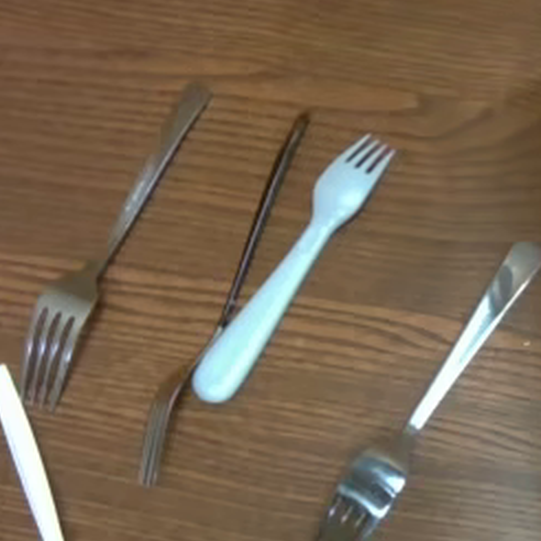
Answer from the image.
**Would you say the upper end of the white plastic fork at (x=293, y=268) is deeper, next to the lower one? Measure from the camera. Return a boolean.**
True

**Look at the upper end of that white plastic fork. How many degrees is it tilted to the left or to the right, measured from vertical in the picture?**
To the right by 34°

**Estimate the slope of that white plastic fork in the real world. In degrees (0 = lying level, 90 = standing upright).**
1°

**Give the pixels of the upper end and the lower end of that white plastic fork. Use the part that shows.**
(x=380, y=139) and (x=204, y=399)

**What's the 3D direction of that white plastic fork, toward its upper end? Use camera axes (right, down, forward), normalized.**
[0.55, -0.82, 0.15]

